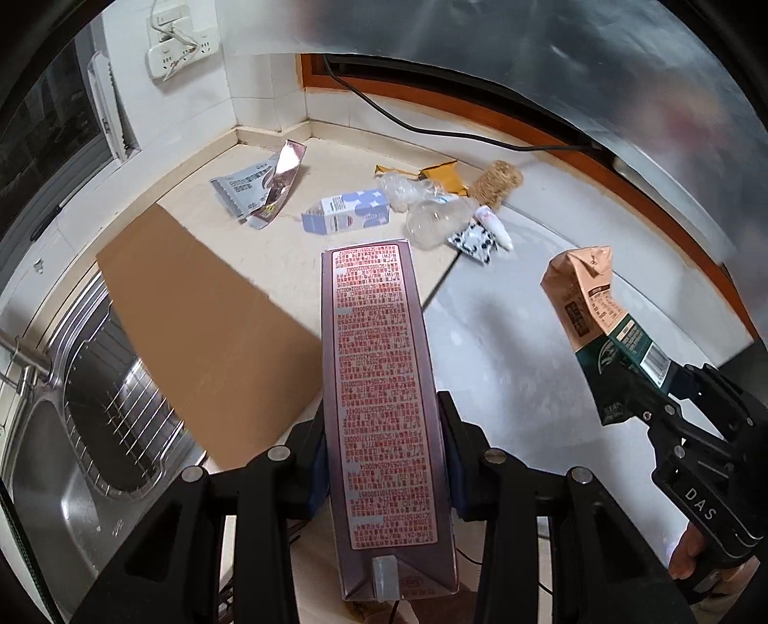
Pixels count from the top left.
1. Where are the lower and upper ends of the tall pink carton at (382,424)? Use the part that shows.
(404,601) and (363,242)
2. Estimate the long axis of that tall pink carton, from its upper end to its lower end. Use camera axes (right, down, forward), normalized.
[0.11, 0.88, -0.46]
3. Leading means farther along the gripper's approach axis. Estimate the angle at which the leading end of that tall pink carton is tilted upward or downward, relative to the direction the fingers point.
upward by 50°
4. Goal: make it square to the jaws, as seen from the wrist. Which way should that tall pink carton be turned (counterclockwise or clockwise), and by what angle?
turn it clockwise by 8°
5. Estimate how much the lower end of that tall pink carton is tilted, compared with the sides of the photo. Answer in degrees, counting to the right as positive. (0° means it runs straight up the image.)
7
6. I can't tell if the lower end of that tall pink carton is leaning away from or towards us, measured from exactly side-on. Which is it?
towards us
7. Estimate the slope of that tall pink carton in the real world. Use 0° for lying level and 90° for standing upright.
4°
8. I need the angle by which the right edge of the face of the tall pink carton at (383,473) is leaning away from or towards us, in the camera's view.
towards us by 4°
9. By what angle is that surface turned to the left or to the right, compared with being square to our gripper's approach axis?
to the left by 6°
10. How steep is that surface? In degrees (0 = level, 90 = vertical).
7°
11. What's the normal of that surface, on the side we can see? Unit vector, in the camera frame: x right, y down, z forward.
[-0.06, -0.48, -0.87]
